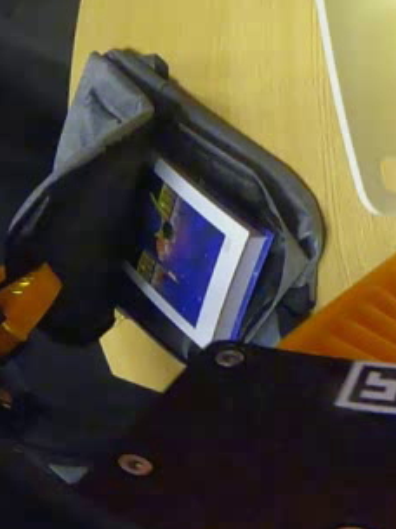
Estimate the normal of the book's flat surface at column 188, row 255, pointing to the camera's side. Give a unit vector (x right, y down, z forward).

(-0.76, 0.04, -0.65)

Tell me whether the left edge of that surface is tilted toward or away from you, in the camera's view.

away

